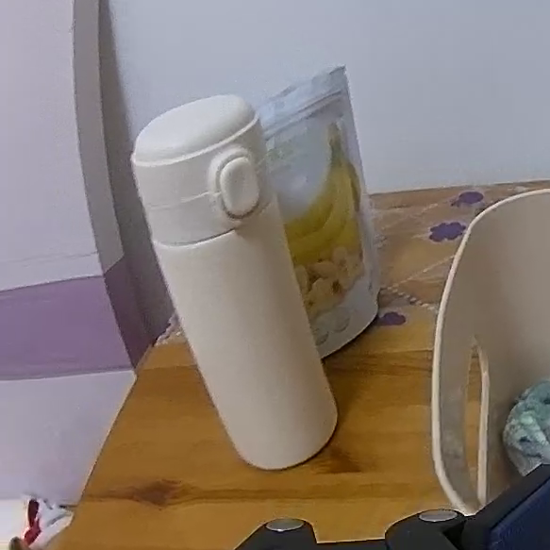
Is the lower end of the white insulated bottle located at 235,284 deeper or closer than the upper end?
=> deeper
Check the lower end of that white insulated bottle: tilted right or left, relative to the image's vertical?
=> right
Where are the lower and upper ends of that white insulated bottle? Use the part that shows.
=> 301,461 and 191,101
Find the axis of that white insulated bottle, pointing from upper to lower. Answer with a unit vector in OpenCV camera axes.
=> x=0.26, y=0.83, z=0.49
